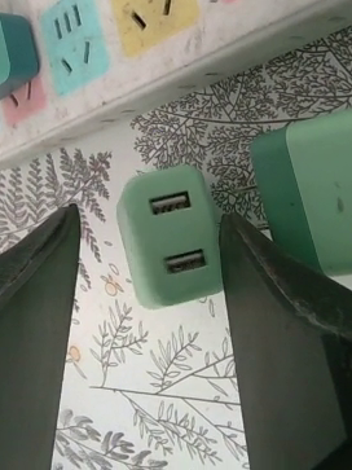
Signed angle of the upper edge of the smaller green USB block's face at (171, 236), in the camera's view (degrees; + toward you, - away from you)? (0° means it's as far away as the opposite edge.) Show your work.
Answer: Normal (right, down, forward): (0.19, 0.02, -0.98)
Result: 1
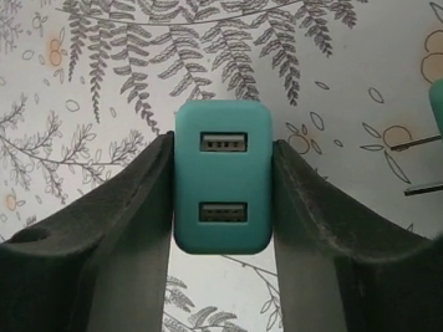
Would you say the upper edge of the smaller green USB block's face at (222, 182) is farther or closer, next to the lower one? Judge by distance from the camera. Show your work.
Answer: Normal (right, down, forward): (0.05, 0.11, -0.99)
Result: closer
